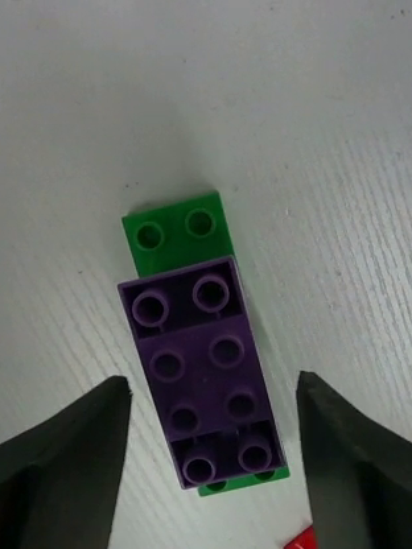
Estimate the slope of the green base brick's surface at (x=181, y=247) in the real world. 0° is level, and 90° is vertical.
7°
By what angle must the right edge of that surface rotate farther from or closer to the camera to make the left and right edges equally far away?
Turn it farther from the camera by 8°
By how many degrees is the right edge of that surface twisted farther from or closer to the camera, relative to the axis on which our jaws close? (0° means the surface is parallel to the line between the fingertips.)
Closer by 2°
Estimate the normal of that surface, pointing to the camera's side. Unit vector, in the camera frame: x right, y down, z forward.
(-0.09, 0.07, -0.99)
